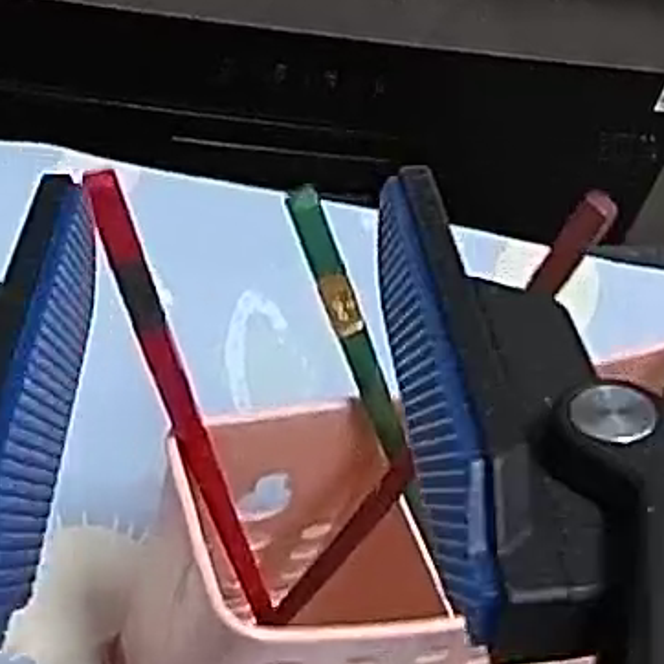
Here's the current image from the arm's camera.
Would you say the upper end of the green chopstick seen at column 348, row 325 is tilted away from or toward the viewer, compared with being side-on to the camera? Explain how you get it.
Ends: upper column 297, row 188; lower column 400, row 460
Axis, lower to upper (right, down, forward): (-0.27, -0.70, -0.66)
Result: toward

